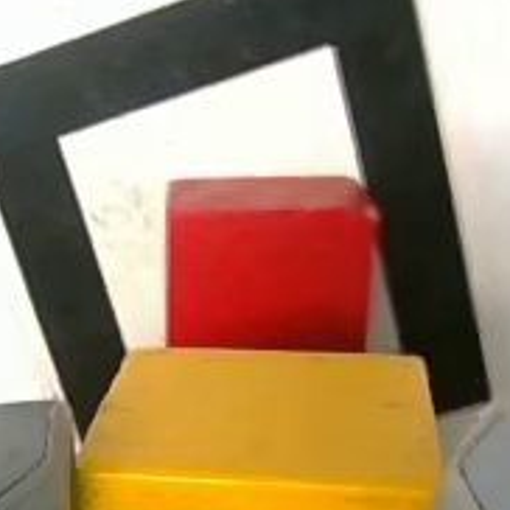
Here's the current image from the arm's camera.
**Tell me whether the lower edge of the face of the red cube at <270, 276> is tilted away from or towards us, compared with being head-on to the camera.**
Away

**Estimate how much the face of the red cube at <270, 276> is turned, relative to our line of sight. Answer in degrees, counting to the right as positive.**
4

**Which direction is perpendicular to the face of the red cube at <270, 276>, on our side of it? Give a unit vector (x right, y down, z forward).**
[0.05, 0.15, -0.99]

